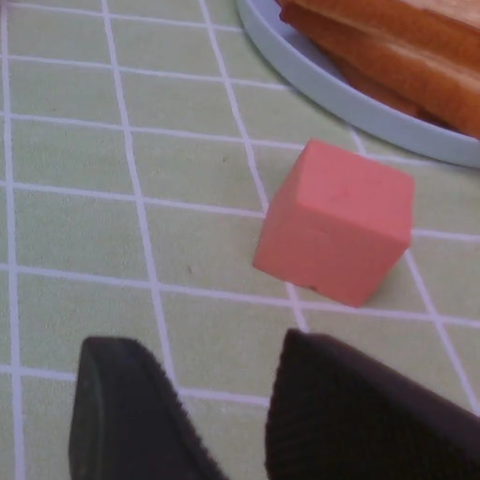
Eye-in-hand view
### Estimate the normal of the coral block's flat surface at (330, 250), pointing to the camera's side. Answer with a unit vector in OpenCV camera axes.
x=-0.18, y=0.66, z=-0.73

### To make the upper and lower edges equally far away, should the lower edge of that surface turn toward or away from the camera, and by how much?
turn it toward the camera by 42 degrees

